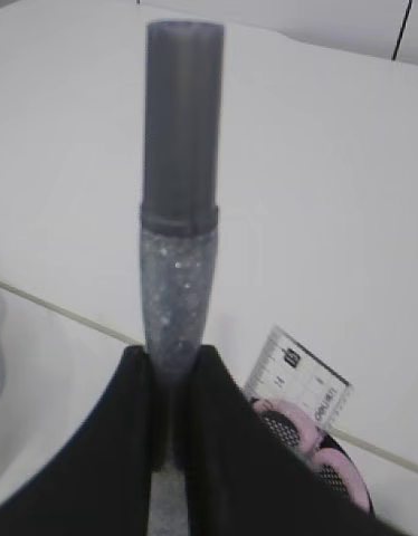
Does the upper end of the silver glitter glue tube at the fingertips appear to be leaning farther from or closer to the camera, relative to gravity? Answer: farther from the camera
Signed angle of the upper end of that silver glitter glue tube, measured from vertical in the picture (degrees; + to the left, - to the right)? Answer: -2
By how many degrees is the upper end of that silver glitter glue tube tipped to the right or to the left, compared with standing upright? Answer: 1° to the right
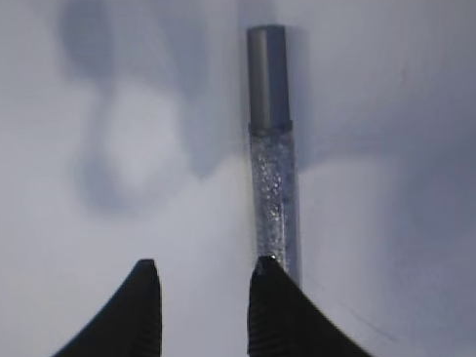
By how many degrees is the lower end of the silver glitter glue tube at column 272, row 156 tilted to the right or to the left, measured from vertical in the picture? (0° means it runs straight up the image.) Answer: 3° to the right
